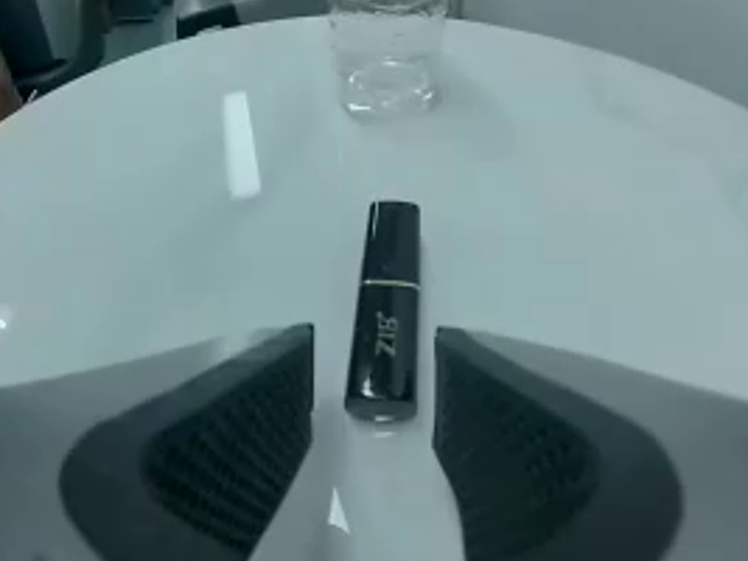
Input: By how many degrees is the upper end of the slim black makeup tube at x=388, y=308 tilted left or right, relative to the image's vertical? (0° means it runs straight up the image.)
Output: 4 degrees right.
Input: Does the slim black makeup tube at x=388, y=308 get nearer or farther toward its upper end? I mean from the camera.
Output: Farther.
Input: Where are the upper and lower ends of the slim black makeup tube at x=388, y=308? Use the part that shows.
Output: x=394, y=202 and x=380, y=420
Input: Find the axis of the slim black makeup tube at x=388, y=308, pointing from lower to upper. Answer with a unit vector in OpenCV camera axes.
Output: (0.08, -0.86, 0.50)
